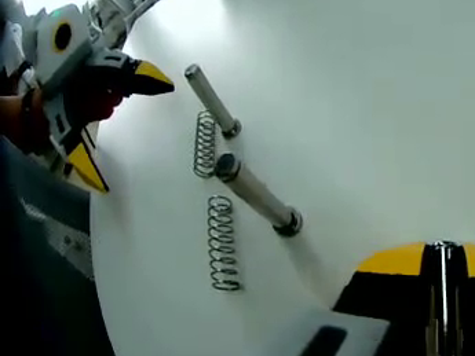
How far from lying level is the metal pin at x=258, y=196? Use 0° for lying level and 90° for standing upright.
89°
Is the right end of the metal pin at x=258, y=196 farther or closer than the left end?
farther
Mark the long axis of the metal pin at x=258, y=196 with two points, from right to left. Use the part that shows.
x=299, y=231 and x=220, y=157
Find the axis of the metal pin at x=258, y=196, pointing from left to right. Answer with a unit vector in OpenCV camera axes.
x=0.52, y=0.48, z=0.70
